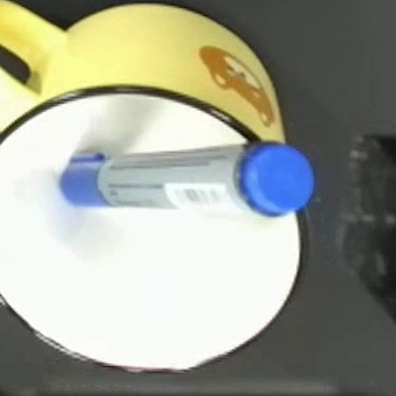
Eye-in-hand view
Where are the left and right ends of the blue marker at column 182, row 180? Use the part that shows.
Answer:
column 59, row 182 and column 313, row 178
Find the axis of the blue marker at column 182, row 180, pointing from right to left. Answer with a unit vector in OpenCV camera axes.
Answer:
(-0.61, 0.01, 0.79)
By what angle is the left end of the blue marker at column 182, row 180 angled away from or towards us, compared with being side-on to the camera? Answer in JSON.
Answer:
{"direction": "away", "degrees": 54}
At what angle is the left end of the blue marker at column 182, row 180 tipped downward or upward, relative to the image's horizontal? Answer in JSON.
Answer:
{"direction": "down", "degrees": 1}
